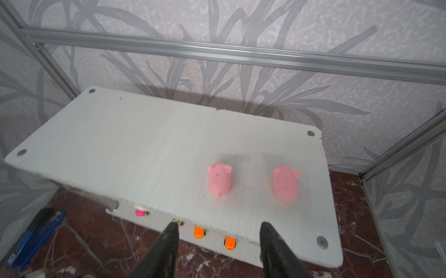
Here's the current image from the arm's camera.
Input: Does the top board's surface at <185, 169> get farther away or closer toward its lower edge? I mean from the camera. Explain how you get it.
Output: Normal (right, down, forward): [0.01, -0.62, -0.78]
Result: Closer.
